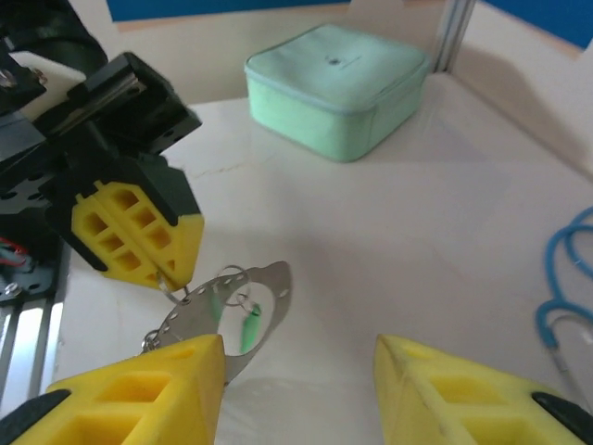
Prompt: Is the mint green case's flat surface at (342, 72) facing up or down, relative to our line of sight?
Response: up

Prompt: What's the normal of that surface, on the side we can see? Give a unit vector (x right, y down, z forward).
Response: (0.03, -0.68, -0.74)

